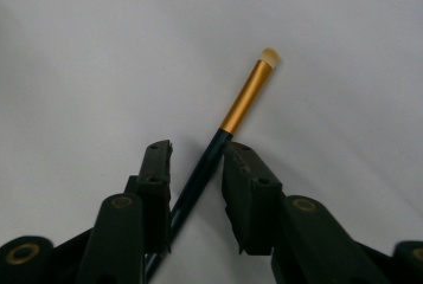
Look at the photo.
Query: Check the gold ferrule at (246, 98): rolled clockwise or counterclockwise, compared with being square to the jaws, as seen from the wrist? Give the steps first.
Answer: Ends: upper (266, 62); lower (226, 131)
Axis, lower to upper (right, down, forward): x=0.50, y=-0.86, z=0.10
Fingers: x=-0.15, y=-0.31, z=0.94
Result: Clockwise.
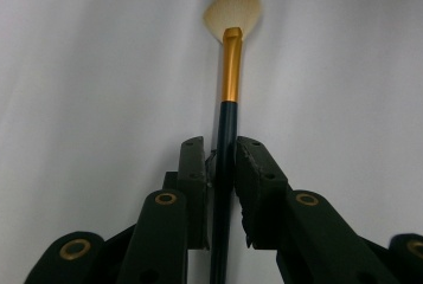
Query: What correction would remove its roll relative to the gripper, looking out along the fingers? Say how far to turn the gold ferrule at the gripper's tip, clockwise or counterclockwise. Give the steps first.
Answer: Ends: upper (233, 27); lower (229, 101)
Axis, lower to upper (right, down, forward): x=0.06, y=-0.99, z=0.13
Fingers: x=-0.05, y=-0.30, z=0.95
Result: Turn it 4 degrees counterclockwise.
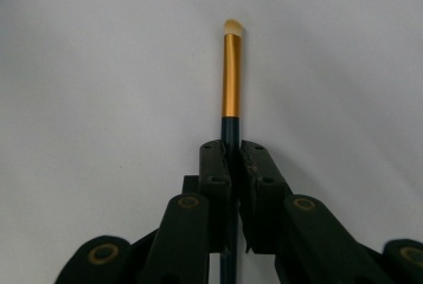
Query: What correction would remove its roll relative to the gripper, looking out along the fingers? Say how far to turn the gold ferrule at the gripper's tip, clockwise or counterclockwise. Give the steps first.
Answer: Ends: upper (233, 33); lower (230, 116)
Axis, lower to upper (right, down, forward): x=0.04, y=-1.00, z=0.02
Fingers: x=-0.03, y=-0.31, z=0.95
Result: Turn it 2 degrees counterclockwise.
